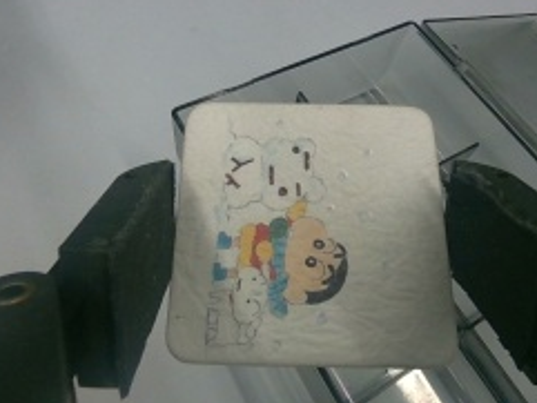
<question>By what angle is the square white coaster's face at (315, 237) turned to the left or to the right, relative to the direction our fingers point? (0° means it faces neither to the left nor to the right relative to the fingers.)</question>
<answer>1° to the left</answer>
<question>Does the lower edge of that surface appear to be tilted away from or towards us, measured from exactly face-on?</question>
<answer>Towards us</answer>
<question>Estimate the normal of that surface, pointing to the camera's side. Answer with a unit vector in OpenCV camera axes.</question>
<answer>[0.00, -0.28, -0.96]</answer>
